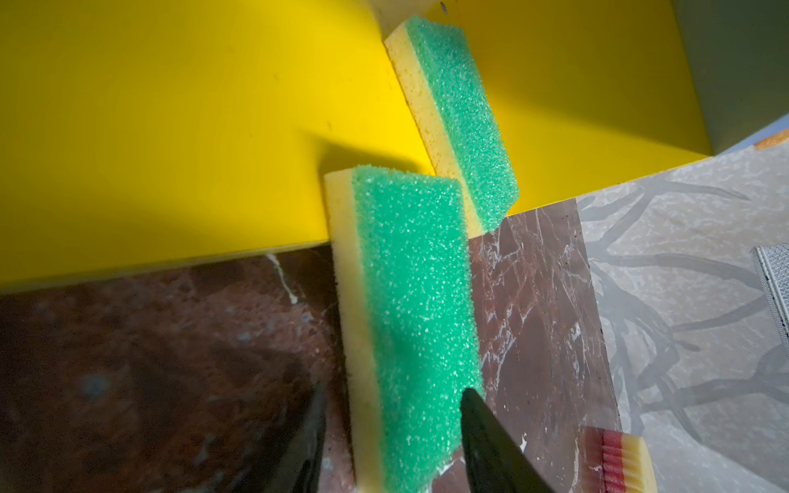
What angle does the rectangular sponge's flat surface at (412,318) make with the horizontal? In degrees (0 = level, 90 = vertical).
7 deg
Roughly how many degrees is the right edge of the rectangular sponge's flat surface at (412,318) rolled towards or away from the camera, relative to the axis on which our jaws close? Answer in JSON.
{"direction": "away", "degrees": 44}
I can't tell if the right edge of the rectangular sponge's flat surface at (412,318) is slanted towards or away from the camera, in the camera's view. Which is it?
Away
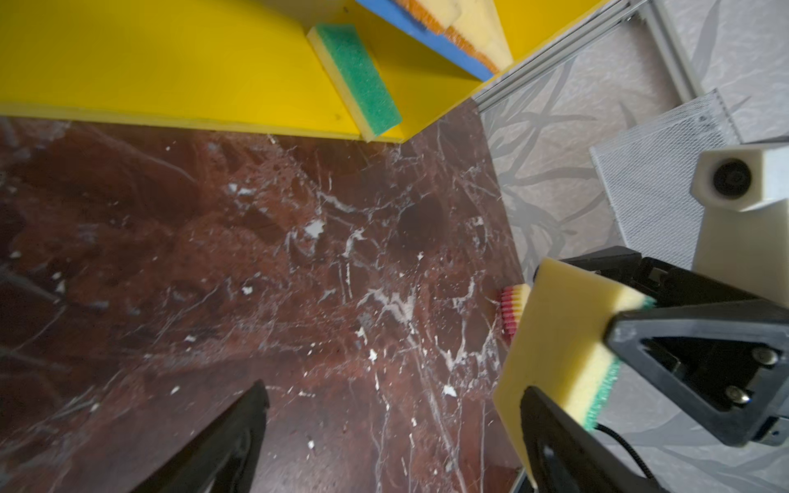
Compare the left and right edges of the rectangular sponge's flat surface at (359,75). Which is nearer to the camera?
Left
